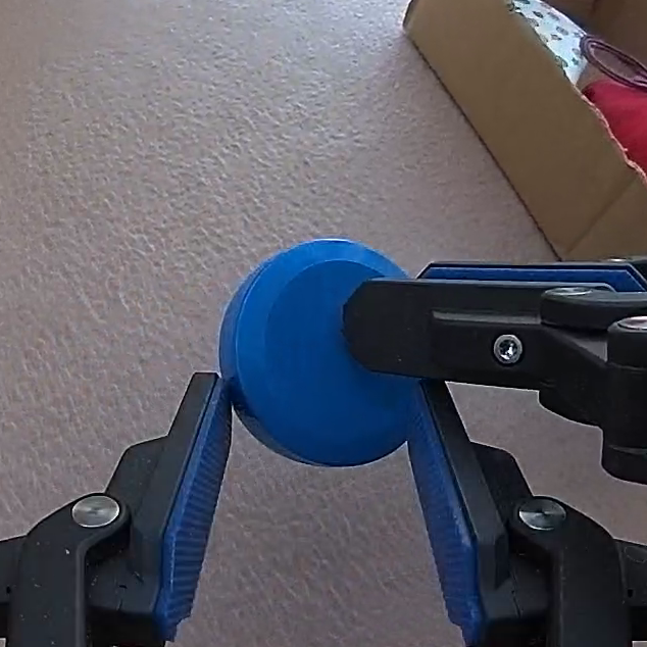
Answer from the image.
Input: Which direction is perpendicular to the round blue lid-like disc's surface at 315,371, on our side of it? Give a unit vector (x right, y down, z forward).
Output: [0.22, -0.19, -0.96]
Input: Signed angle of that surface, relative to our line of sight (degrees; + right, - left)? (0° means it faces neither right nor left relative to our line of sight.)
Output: 12
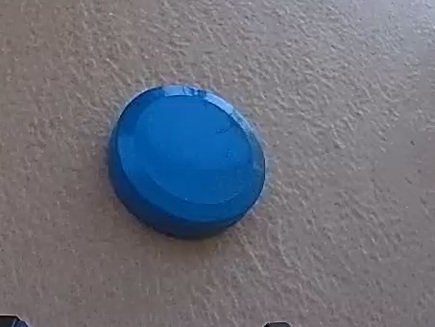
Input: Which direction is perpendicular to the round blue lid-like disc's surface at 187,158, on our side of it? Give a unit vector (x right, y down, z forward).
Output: [0.37, -0.45, -0.81]
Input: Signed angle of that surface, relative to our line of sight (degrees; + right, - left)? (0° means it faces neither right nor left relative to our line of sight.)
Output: 22
